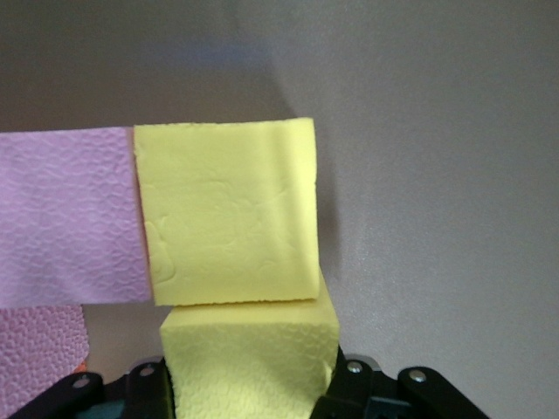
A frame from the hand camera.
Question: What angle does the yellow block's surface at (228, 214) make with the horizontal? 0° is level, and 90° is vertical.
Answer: 1 degree.

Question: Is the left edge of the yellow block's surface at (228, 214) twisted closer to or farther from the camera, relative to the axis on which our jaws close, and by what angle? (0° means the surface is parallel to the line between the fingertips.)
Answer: Farther by 1 degree.

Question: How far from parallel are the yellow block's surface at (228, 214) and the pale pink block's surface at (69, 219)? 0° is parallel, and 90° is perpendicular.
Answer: 1 degree.

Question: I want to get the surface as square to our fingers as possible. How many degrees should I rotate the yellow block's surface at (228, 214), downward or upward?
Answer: Turn it up by 4 degrees.

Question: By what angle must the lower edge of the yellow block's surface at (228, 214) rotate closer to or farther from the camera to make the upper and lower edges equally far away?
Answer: Turn it closer to the camera by 11 degrees.

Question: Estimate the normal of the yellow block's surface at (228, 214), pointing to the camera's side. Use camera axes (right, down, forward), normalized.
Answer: (-0.02, 0.18, -0.98)

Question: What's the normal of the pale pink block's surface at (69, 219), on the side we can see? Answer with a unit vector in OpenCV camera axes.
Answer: (0.01, 0.18, -0.98)

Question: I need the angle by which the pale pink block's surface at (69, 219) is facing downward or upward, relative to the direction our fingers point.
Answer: Down by 4 degrees.

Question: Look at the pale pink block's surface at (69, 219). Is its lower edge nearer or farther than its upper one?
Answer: Farther.

